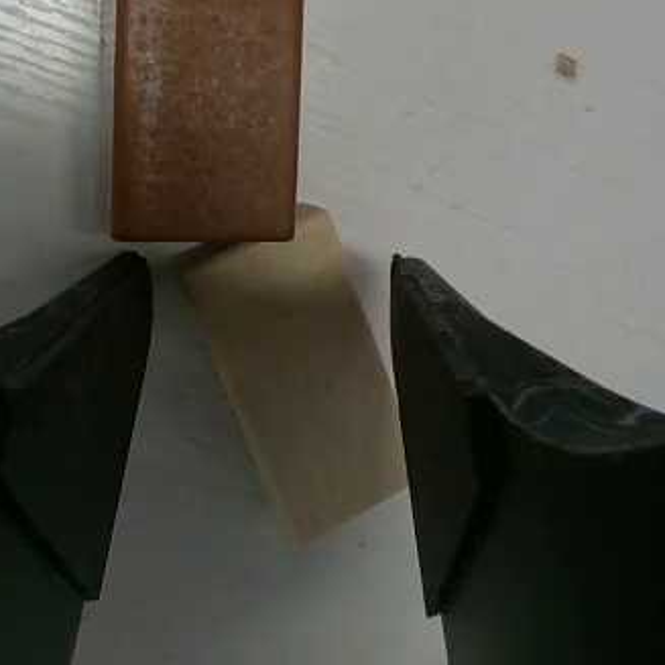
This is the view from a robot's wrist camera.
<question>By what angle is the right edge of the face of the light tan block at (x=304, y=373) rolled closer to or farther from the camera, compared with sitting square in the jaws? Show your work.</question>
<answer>Normal (right, down, forward): x=0.34, y=0.23, z=-0.91
Line between the fingertips: x=1.00, y=0.00, z=0.04
Result: farther by 18 deg</answer>
